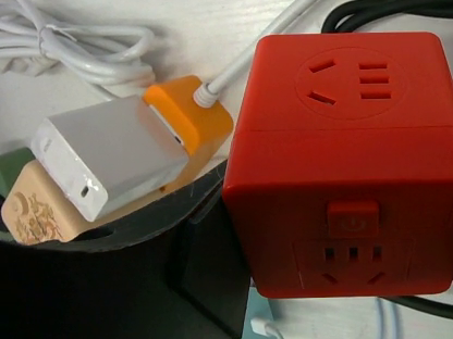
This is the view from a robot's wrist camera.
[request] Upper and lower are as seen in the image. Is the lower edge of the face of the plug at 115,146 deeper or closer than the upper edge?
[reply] closer
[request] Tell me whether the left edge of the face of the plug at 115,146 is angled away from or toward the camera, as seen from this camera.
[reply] toward the camera
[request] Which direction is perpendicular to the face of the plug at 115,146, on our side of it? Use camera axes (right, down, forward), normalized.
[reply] (0.46, -0.55, -0.70)
